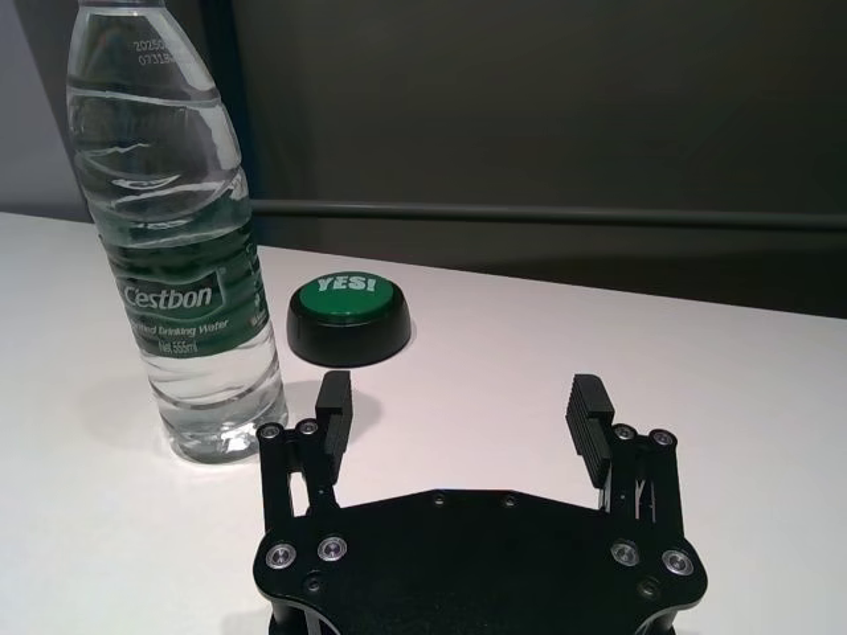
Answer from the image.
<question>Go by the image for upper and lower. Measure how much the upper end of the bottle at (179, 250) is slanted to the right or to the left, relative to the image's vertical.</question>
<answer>16 degrees left.</answer>
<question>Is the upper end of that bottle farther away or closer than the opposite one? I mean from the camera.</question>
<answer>Closer.</answer>
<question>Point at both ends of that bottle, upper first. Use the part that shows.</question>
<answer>(107, 0) and (239, 458)</answer>
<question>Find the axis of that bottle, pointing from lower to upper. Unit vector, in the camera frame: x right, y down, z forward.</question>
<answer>x=-0.02, y=-0.86, z=-0.52</answer>
